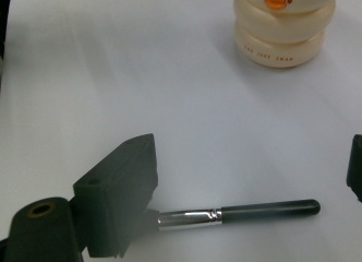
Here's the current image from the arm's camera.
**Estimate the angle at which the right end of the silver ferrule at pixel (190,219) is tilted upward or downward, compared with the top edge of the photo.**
5° up

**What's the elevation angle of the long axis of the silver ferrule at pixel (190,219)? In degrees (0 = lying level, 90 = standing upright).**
3°

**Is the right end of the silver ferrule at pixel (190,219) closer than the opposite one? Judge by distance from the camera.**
yep

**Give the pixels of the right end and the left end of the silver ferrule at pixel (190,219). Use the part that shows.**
(221,216) and (158,221)

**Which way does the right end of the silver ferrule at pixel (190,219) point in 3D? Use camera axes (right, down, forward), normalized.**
[0.96, -0.11, -0.24]

